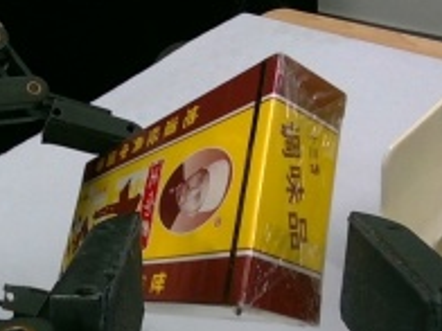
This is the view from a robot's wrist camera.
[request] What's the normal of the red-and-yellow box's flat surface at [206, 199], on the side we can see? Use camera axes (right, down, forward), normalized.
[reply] (-0.78, -0.35, -0.52)
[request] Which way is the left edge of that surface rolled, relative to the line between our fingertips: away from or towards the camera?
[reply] away
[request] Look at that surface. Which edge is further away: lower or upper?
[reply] upper
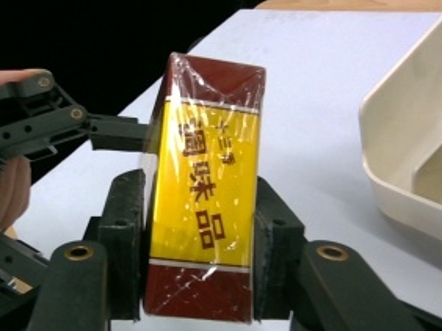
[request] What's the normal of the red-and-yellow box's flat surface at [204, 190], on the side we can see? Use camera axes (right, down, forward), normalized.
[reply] (0.24, -0.14, -0.96)
